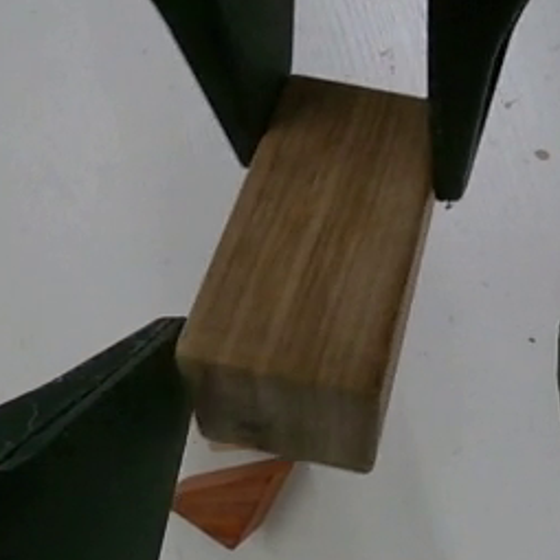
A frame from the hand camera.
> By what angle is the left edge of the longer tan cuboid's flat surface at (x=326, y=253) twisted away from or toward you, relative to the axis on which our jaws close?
1° toward me
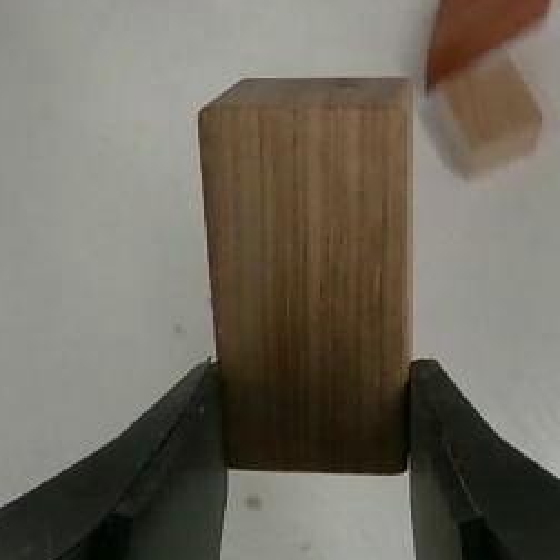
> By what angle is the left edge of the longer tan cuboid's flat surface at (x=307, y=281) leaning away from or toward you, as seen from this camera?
5° away from me
